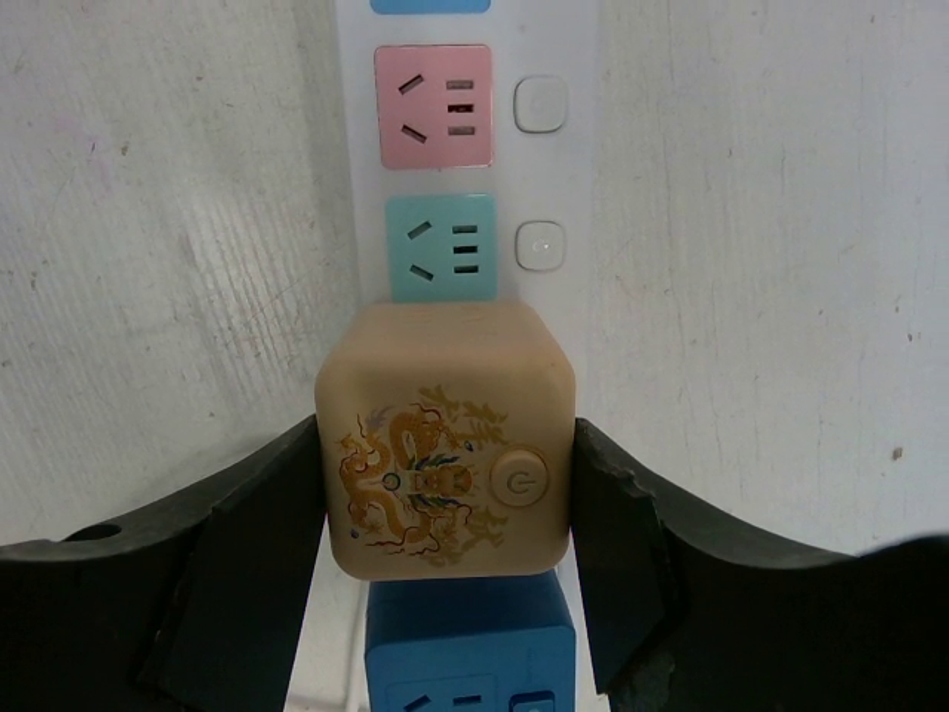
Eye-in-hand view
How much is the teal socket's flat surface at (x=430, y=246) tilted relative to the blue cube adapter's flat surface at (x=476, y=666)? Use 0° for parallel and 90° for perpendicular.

2°

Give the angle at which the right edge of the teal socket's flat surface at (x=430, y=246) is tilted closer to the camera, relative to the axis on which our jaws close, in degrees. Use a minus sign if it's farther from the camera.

-5

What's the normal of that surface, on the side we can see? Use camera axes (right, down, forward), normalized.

[0.09, 0.30, -0.95]

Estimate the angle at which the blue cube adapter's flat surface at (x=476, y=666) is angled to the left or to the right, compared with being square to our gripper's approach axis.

7° right

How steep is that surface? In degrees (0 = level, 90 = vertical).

2°

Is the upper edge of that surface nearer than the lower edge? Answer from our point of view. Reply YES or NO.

YES

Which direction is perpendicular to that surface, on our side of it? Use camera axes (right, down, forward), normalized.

[0.09, 0.27, -0.96]

